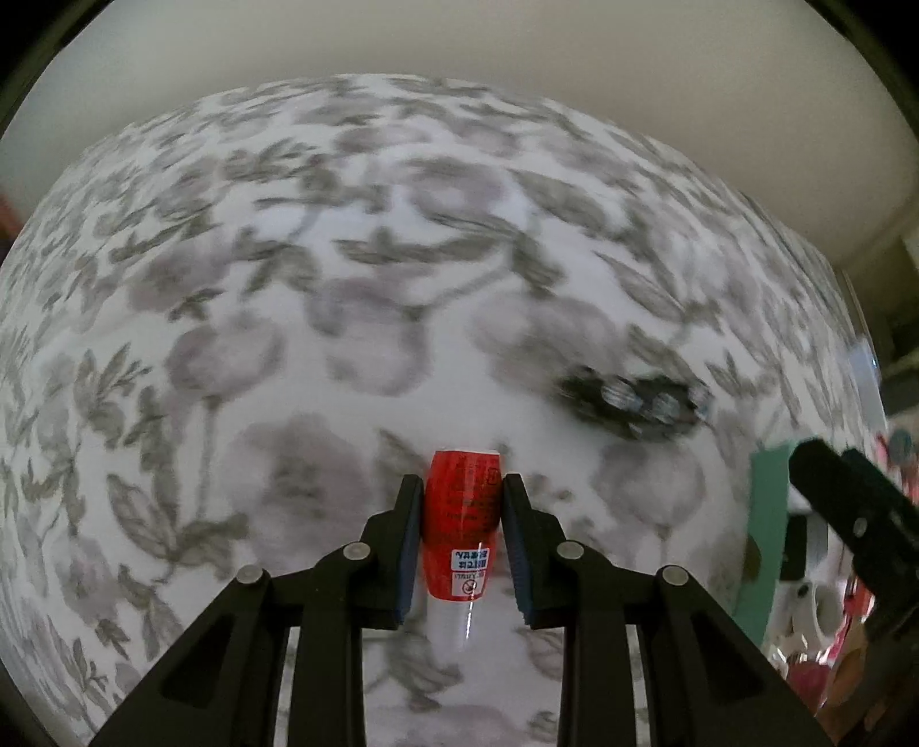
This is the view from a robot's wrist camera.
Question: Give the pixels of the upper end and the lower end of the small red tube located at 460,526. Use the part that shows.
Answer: 465,451 and 454,601

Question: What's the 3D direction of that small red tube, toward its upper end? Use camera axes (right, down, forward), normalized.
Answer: [0.07, -0.96, 0.28]

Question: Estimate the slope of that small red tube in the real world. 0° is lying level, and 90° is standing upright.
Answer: 5°.

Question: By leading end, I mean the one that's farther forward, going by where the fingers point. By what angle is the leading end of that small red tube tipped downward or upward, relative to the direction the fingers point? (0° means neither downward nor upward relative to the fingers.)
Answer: 62° up.

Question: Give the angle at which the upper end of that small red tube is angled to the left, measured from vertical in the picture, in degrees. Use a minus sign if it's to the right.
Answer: -4

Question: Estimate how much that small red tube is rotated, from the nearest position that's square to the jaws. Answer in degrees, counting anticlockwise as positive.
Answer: -4

